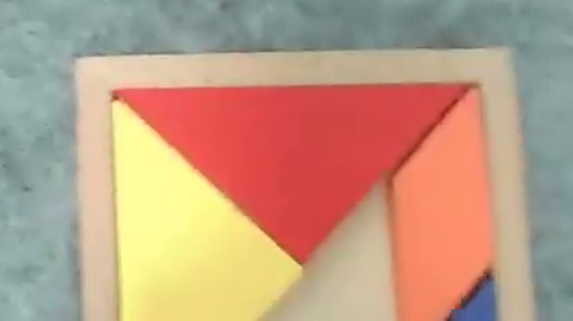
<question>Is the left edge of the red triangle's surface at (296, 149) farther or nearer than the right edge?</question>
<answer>nearer</answer>
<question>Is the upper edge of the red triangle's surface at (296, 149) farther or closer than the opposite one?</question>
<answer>farther</answer>
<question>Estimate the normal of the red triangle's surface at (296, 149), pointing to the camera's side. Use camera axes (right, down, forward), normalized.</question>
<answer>(0.25, -0.29, -0.92)</answer>
